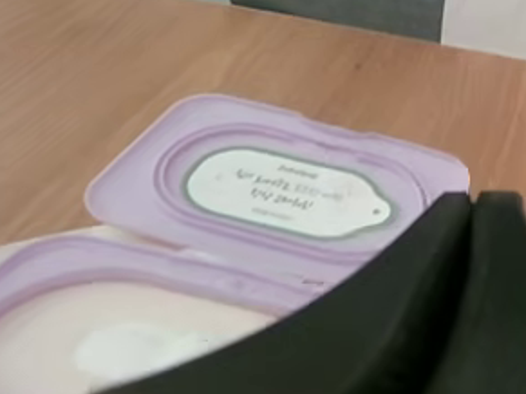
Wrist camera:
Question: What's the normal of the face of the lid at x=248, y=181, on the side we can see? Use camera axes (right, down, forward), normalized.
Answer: [0.03, -0.68, -0.73]

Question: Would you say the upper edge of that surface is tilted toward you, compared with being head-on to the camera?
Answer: No.

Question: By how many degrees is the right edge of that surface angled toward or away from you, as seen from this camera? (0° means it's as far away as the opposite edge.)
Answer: 2° away.

